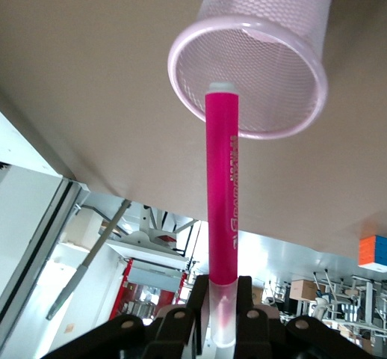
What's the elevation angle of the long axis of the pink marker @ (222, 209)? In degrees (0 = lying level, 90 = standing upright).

52°

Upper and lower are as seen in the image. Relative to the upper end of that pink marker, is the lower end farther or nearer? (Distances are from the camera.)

Farther

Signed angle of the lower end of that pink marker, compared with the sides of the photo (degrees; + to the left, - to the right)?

-1

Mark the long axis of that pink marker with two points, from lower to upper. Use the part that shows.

(224, 347) and (221, 82)

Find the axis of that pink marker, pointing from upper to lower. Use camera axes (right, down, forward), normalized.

x=0.03, y=0.98, z=0.18

